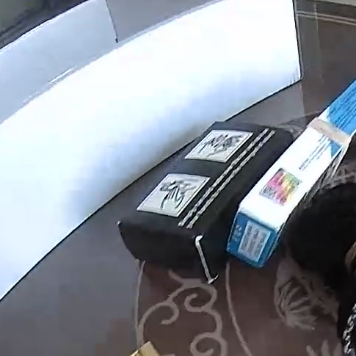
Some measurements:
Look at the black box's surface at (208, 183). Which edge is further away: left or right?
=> The left edge
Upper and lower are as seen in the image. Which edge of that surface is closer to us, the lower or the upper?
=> The lower edge
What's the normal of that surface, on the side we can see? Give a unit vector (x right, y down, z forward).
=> (-0.29, -0.76, -0.58)
